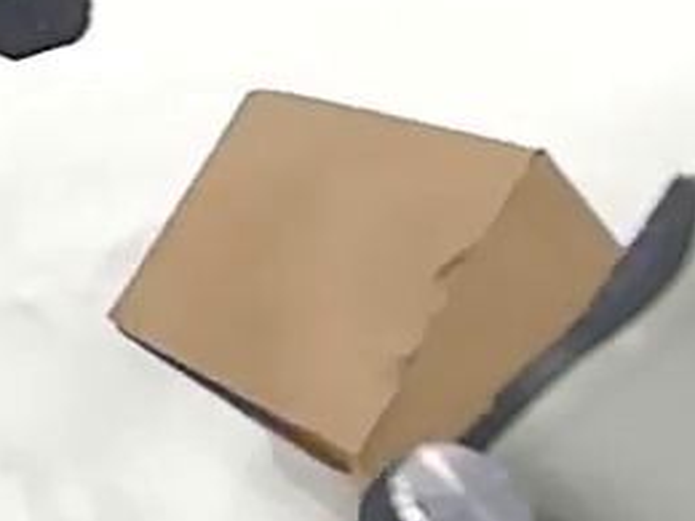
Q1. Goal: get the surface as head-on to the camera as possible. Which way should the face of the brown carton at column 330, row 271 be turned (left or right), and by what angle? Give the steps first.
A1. Normal (right, down, forward): x=-0.44, y=-0.37, z=-0.82
Result: Turn it 28 degrees right.

